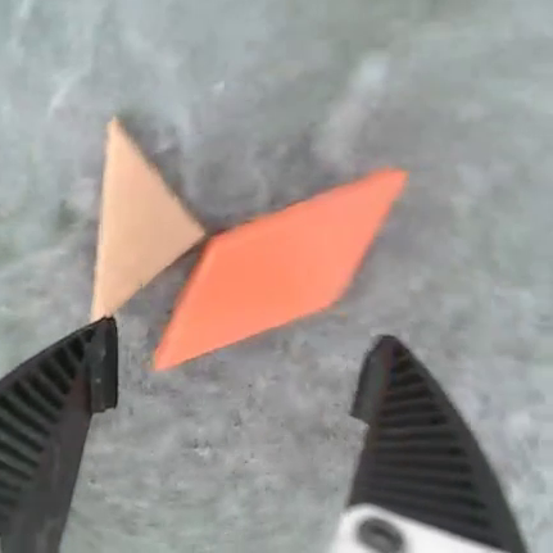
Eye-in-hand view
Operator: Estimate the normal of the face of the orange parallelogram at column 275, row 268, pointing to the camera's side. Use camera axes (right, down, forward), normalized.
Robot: (0.29, 0.35, -0.89)
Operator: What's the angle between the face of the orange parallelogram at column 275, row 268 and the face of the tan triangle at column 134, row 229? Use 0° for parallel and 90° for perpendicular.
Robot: 7°.
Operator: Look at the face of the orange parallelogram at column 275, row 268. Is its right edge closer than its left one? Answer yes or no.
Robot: No.
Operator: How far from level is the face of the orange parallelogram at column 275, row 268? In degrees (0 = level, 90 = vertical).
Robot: 6°.
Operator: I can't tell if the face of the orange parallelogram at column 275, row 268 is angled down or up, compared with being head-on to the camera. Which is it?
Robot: Down.
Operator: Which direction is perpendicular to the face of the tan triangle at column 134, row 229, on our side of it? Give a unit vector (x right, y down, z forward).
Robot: (0.19, 0.29, -0.94)
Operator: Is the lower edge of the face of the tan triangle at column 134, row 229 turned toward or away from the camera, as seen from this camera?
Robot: Away from the camera.
